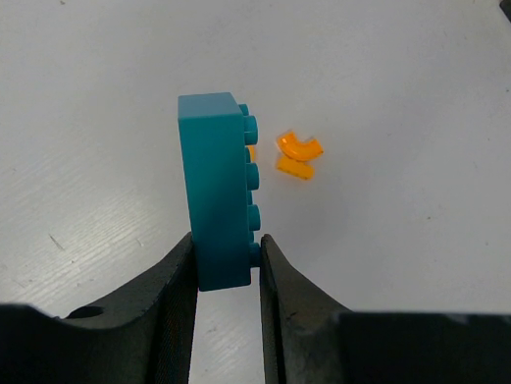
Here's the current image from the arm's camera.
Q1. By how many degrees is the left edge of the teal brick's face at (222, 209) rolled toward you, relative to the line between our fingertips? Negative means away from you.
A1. 10

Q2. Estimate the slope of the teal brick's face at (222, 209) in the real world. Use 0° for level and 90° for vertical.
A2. 29 degrees

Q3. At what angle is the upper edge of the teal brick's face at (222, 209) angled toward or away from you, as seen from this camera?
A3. toward me by 28 degrees

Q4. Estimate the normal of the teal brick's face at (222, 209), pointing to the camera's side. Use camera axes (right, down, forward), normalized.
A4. [0.19, 0.42, -0.89]

